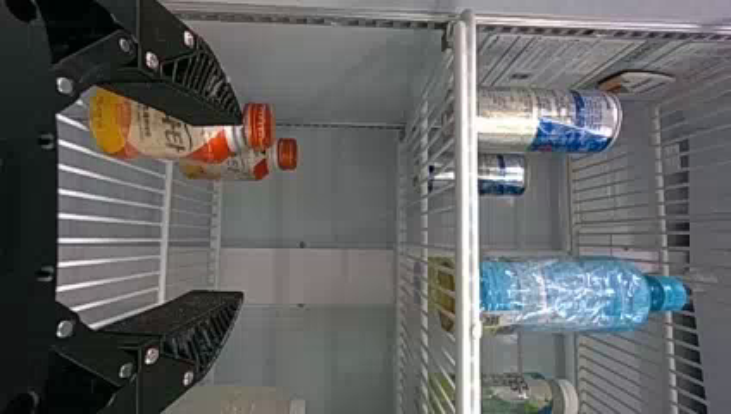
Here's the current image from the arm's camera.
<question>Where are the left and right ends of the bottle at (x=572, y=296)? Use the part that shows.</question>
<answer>(x=480, y=299) and (x=686, y=292)</answer>
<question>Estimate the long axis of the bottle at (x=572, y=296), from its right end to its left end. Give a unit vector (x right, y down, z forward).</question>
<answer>[-1.00, 0.01, -0.05]</answer>
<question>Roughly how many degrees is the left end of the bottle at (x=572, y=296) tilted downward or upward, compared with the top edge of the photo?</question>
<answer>Downward by 2°</answer>
